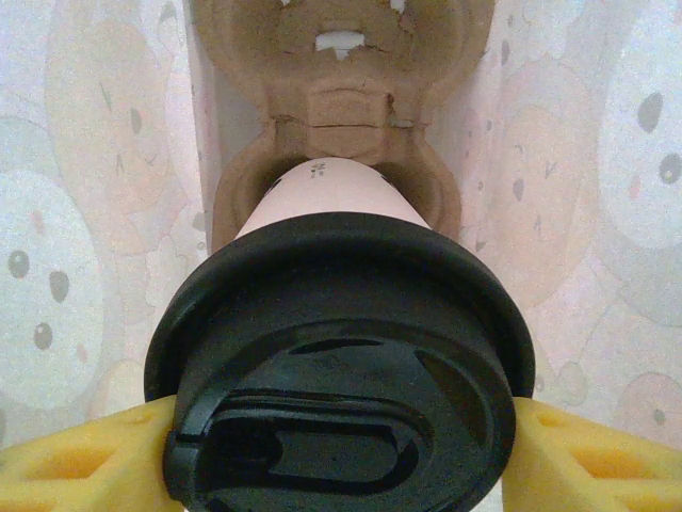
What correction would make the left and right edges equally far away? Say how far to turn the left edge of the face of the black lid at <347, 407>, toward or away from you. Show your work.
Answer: Normal (right, down, forward): [0.03, 0.42, -0.90]
Result: turn it 4° away from me
